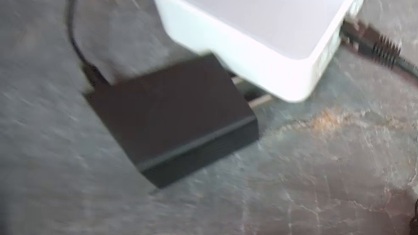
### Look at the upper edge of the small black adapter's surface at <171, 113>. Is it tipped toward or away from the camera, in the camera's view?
Away

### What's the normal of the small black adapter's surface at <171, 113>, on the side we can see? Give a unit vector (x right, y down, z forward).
[-0.13, -0.41, -0.90]

